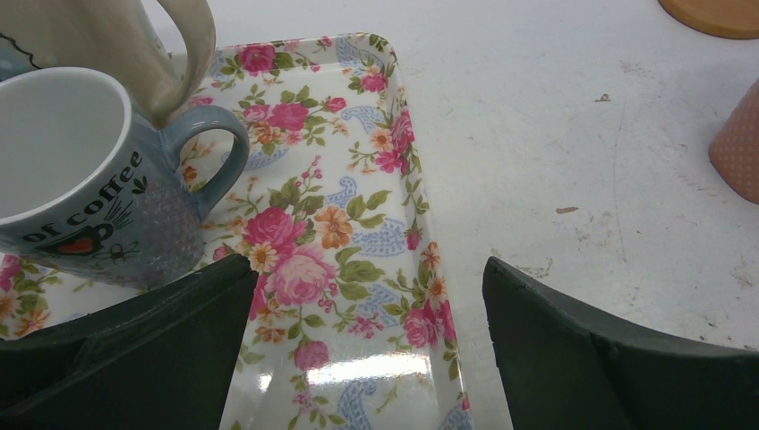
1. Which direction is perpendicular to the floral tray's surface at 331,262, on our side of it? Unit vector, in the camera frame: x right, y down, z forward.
[-0.02, -0.47, -0.88]
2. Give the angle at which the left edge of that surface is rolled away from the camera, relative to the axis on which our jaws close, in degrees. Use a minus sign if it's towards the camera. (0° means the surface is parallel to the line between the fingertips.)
1
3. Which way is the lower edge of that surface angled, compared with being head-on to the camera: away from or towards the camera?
towards the camera
